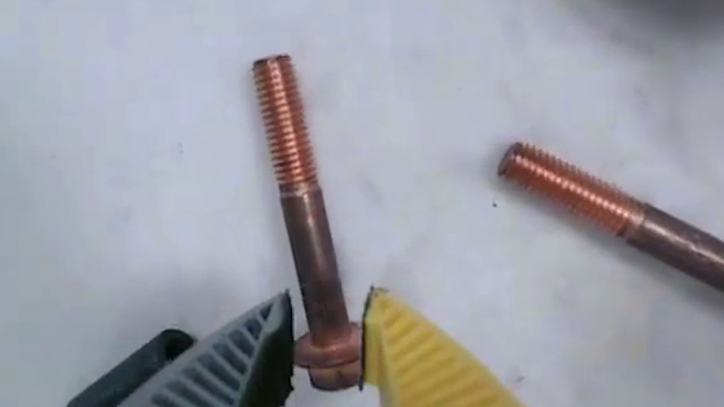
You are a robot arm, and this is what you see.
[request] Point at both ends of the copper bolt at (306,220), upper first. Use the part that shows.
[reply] (270,57) and (342,388)
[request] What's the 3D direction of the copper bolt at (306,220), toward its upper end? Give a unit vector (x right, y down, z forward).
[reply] (-0.19, -0.96, -0.21)
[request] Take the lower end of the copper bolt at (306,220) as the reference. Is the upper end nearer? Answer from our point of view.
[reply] Yes.
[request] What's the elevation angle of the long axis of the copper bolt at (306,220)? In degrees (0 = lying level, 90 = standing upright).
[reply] 6°.
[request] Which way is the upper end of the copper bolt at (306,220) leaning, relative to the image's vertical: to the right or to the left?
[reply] Left.
